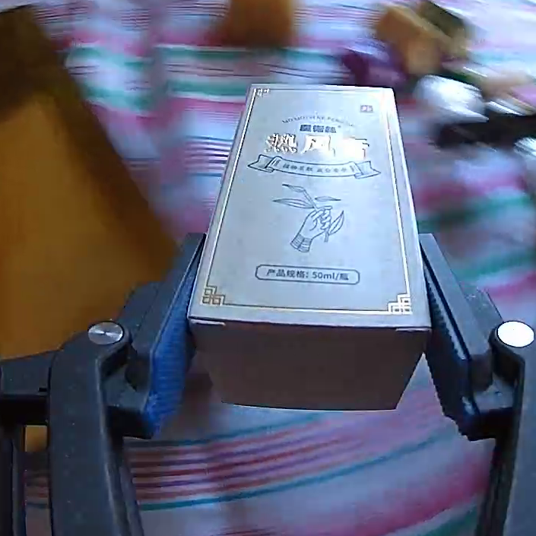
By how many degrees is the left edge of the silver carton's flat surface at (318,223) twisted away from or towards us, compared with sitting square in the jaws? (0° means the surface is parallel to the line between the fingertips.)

1° away from us

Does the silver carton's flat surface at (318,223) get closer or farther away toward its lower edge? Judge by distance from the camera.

closer

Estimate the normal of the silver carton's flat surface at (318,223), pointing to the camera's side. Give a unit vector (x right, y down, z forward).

(-0.06, -0.52, -0.85)

